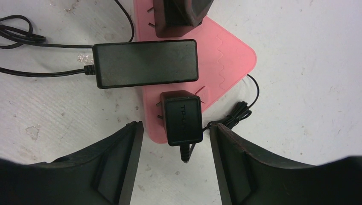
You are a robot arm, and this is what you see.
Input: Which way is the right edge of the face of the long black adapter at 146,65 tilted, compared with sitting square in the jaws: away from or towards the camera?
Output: Away from the camera.
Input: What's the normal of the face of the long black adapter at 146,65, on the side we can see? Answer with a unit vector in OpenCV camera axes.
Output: (0.18, 0.14, -0.97)
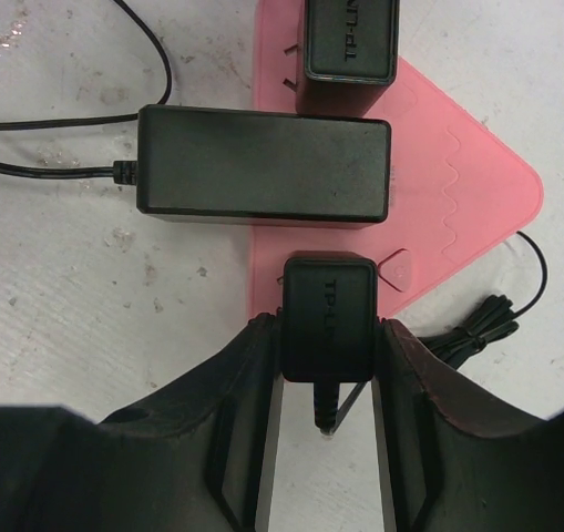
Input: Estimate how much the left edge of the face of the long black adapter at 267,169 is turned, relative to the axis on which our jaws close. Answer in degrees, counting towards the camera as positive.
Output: 5
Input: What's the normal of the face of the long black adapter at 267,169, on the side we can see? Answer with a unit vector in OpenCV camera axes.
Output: (-0.03, 0.02, -1.00)
